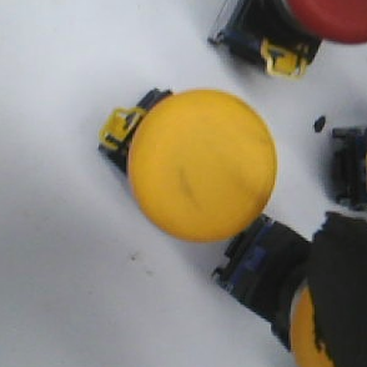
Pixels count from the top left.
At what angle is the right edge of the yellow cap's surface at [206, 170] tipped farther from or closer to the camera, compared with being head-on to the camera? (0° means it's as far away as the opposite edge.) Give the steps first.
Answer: Normal (right, down, forward): [0.21, 0.08, -0.97]
Result: farther by 14 degrees
